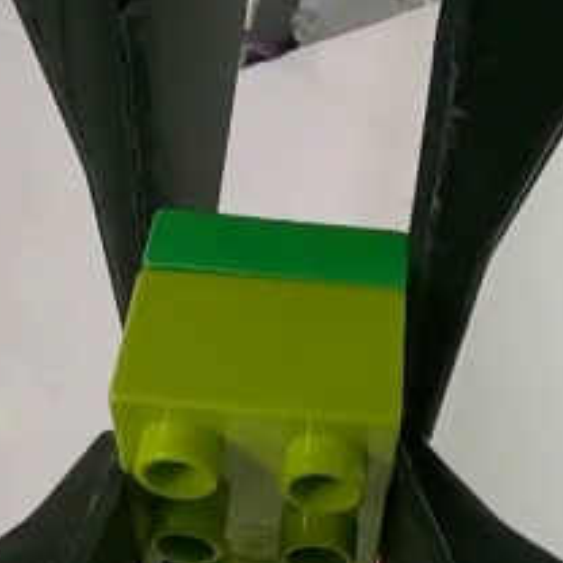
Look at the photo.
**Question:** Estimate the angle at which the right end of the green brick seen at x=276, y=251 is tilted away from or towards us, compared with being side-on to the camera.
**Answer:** 4° towards us

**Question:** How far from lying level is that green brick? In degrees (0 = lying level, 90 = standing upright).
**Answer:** 44°

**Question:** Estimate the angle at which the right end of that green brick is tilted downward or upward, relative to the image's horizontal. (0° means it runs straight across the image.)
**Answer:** 5° downward

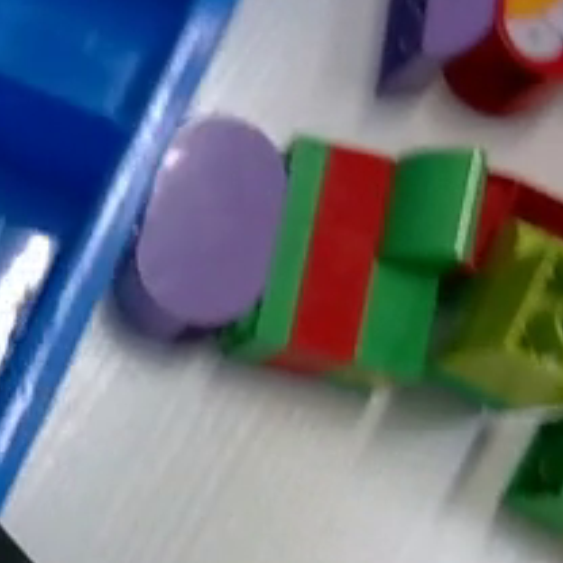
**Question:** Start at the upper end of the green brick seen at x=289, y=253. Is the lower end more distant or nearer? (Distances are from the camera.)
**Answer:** nearer

